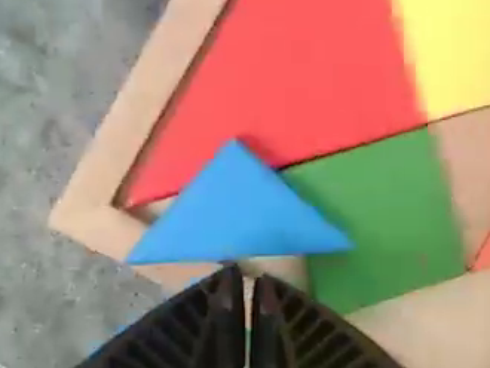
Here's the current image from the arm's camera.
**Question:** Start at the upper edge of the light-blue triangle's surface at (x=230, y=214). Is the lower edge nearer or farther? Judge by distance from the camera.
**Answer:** Farther.

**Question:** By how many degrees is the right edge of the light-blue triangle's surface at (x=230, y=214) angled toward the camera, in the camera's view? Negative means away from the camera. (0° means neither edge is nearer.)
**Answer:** 2

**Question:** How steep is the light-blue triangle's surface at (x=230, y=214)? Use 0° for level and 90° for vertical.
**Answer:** 4°.

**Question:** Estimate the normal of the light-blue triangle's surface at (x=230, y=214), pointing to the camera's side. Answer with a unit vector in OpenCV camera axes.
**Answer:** x=-0.01, y=0.10, z=-0.99

